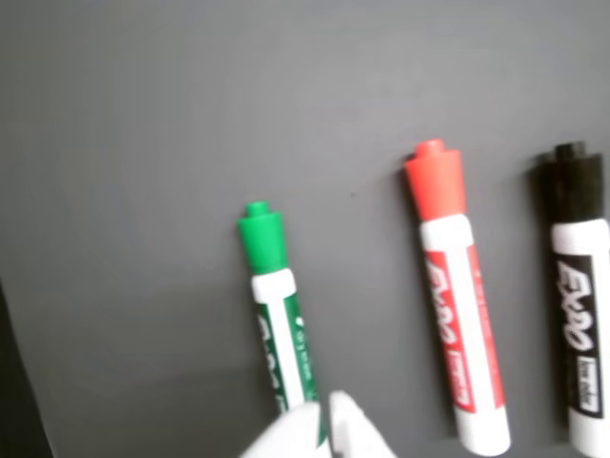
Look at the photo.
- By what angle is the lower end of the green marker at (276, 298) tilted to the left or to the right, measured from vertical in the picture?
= 11 deg right.
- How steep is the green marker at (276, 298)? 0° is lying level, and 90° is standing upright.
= 6 deg.
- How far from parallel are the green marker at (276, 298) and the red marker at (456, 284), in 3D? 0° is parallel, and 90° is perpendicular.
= 7 deg.
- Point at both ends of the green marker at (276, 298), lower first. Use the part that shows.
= (298, 407) and (256, 201)
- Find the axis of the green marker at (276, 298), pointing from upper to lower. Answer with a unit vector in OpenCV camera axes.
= (0.20, 0.98, -0.01)
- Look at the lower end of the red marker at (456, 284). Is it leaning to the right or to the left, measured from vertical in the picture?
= Right.
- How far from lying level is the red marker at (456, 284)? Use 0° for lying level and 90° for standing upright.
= 1 deg.
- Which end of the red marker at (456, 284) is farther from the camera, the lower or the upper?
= Lower.
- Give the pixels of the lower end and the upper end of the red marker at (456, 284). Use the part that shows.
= (482, 455) and (432, 139)
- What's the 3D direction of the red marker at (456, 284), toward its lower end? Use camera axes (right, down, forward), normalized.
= (0.21, 0.97, 0.11)
